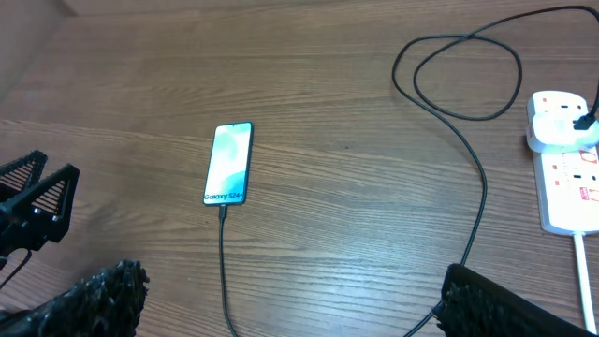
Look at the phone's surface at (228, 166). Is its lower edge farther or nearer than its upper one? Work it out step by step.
Normal (right, down, forward): [-0.25, -0.42, -0.87]
Result: Nearer

